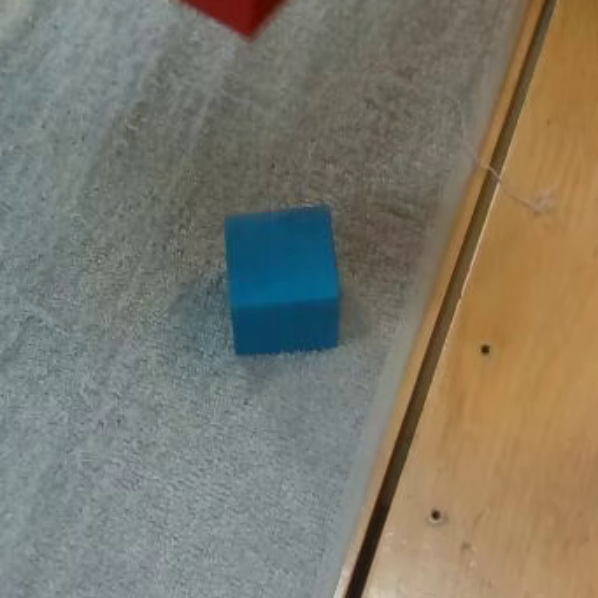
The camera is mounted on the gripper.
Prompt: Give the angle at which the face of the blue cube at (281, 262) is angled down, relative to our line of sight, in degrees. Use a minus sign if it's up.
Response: -28

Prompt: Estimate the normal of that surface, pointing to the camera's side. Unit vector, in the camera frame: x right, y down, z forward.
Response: [-0.07, -0.43, -0.90]

